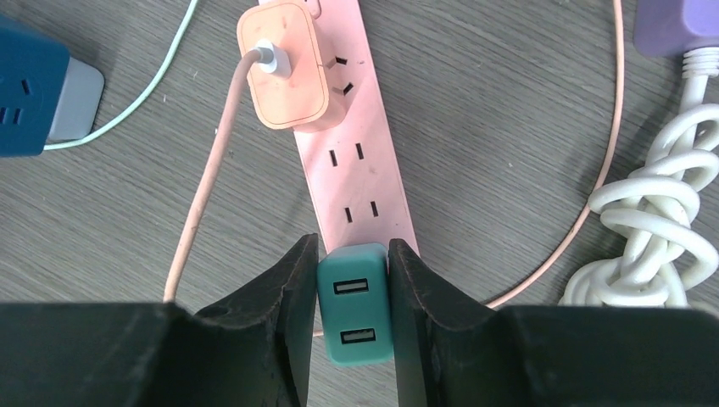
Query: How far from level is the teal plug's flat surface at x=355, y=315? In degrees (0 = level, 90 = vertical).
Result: 9°
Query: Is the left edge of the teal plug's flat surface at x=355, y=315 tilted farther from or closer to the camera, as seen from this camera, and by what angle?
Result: farther by 1°
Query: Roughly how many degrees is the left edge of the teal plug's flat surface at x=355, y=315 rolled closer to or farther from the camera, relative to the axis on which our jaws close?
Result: farther by 1°
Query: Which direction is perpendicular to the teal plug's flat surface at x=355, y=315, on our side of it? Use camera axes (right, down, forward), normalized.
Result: [-0.01, 0.04, -1.00]
